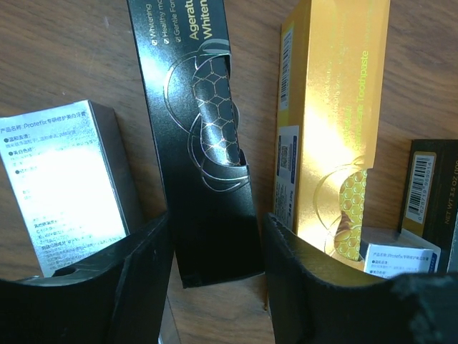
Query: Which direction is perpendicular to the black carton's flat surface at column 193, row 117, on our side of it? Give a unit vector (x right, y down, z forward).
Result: (0.07, 0.12, -0.99)
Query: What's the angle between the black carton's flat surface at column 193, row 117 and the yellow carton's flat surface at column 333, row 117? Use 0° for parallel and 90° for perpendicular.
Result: 2 degrees.
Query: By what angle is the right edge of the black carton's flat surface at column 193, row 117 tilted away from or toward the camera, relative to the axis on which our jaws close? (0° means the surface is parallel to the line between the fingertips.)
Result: 4 degrees away.
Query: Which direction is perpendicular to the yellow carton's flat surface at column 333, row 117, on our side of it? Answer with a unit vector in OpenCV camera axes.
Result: (0.10, 0.12, -0.99)
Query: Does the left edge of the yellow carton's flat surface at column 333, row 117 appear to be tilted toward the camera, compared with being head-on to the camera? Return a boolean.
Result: True
